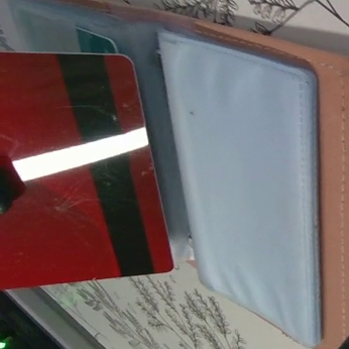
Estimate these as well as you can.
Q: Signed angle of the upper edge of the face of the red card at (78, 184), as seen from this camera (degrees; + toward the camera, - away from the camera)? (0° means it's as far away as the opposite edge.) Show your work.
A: Normal (right, down, forward): x=-0.19, y=0.49, z=-0.85
Result: 31
